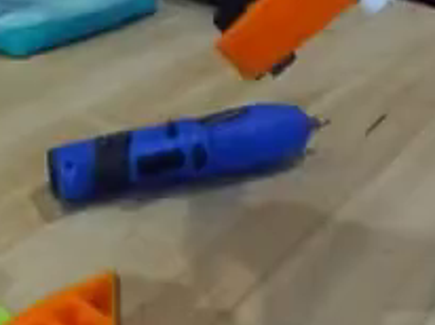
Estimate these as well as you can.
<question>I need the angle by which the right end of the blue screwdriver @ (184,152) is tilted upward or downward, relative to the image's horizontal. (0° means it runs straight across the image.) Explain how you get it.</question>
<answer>Ends: right (324,126); left (49,177)
Result: 10° up</answer>
